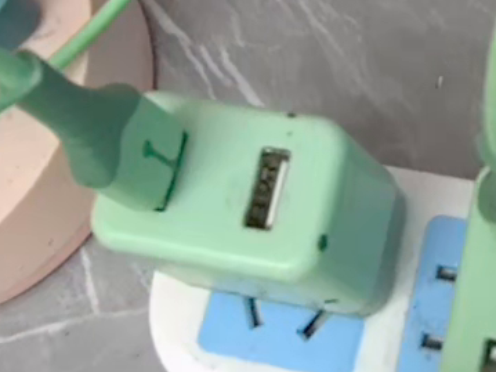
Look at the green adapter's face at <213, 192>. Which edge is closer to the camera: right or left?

Right

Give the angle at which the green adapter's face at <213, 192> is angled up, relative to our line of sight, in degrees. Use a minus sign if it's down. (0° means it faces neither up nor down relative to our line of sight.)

14

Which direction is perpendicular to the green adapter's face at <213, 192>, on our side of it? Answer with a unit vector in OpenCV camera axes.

(-0.30, -0.24, -0.92)

